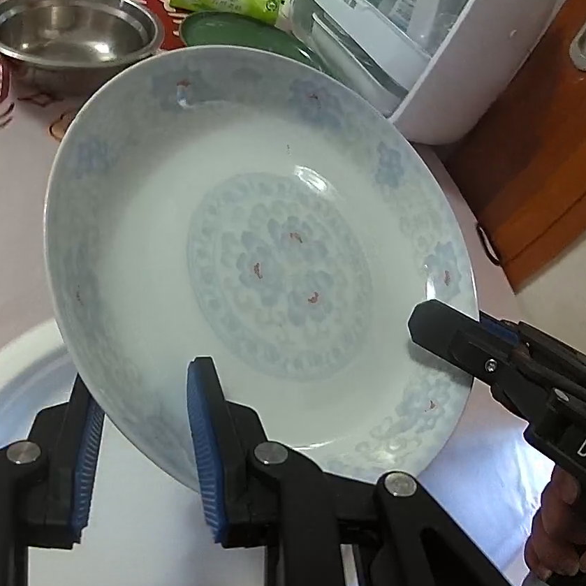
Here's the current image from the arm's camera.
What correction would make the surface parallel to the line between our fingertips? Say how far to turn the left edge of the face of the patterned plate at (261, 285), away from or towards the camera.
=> turn it 13 degrees away from the camera
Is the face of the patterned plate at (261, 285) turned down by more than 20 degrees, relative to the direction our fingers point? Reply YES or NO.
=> NO
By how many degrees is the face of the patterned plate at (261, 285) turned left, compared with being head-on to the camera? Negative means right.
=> -31
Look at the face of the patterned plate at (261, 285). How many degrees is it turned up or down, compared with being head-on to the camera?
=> 19 degrees up
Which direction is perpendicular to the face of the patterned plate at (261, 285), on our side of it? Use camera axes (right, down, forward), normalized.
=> x=0.55, y=-0.27, z=-0.79
